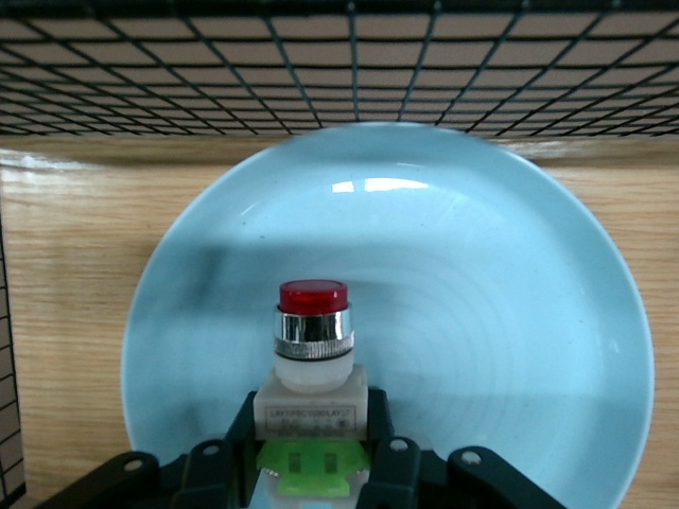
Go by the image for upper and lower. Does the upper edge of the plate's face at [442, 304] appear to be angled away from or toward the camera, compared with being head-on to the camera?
toward
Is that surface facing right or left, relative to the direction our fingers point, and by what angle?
left by 2°
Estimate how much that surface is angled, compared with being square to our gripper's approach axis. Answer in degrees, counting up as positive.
-2
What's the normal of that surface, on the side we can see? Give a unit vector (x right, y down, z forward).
x=-0.04, y=0.12, z=-0.99
